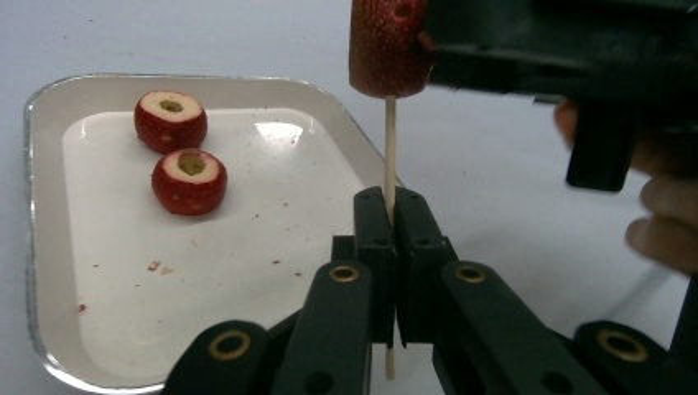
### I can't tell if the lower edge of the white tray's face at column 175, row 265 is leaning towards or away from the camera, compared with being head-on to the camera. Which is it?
Towards.

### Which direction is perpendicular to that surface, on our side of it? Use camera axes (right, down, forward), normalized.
(0.33, -0.66, -0.68)

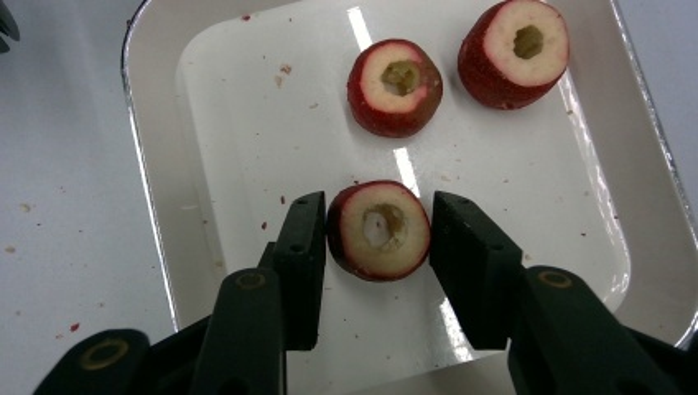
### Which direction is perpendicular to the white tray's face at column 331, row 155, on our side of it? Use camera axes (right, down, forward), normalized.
(-0.03, -0.09, -1.00)

